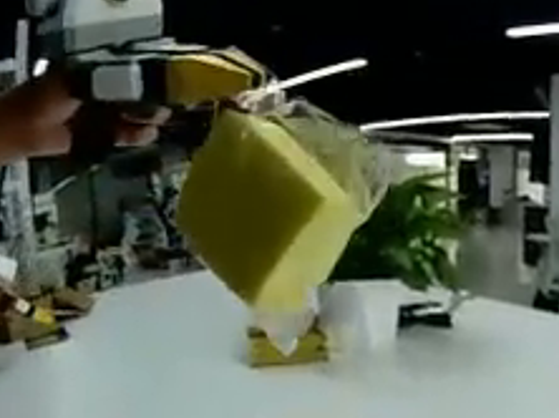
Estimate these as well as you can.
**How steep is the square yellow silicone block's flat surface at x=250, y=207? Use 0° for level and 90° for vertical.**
81°

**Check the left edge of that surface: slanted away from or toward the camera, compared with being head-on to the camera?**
away from the camera

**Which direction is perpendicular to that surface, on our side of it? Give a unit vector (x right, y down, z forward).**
[-0.65, -0.10, -0.75]

